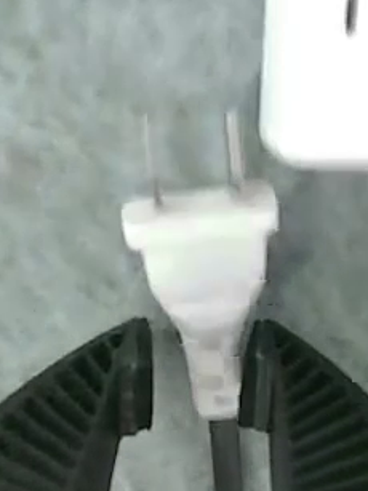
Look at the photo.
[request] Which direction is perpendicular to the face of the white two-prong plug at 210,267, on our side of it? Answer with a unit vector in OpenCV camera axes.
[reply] (0.02, 0.35, -0.94)
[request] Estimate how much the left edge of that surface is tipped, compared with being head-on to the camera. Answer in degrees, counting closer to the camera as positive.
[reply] 3
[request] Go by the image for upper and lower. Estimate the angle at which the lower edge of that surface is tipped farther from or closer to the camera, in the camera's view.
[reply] 22 deg farther
